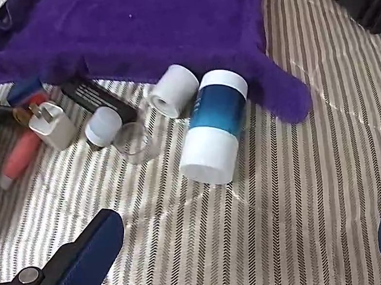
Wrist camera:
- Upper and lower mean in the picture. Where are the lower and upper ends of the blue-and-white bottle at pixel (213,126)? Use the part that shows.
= (200,183) and (227,70)
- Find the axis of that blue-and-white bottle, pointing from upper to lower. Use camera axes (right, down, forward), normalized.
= [-0.24, 0.89, -0.39]
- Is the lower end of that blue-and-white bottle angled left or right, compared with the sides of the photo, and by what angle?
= left by 14 degrees
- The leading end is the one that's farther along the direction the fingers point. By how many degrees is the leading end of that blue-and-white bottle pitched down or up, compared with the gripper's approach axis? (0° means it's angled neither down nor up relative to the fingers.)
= up by 46 degrees
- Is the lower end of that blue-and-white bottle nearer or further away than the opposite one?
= nearer
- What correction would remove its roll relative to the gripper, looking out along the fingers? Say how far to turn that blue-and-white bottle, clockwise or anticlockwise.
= turn it anticlockwise by 12 degrees
